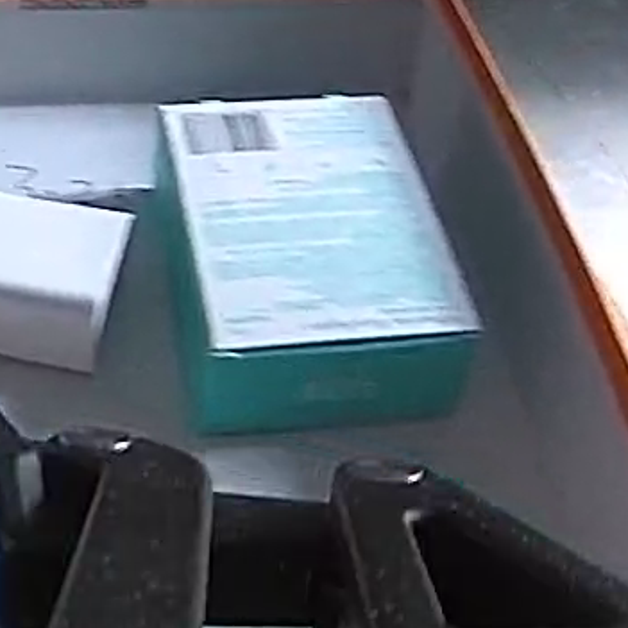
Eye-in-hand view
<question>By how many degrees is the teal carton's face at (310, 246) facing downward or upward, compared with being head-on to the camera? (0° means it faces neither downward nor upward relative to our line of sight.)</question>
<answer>49° upward.</answer>
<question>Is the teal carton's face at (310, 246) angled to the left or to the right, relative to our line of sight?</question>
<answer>To the right.</answer>
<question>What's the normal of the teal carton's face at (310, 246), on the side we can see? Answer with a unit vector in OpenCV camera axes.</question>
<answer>(0.14, -0.71, -0.69)</answer>
